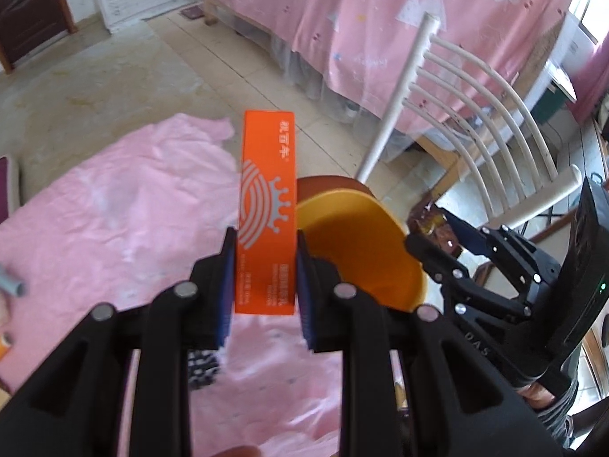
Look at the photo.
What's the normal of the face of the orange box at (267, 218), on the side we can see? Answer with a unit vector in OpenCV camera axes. [0.20, -0.17, -0.97]
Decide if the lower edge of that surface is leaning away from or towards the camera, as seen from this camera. towards the camera
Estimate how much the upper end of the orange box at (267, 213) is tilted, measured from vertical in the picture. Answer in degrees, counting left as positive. -2
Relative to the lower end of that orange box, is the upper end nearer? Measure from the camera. nope
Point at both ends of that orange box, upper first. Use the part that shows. (270, 110) and (264, 314)
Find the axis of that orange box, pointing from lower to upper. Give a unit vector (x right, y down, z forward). [-0.01, -0.99, 0.17]
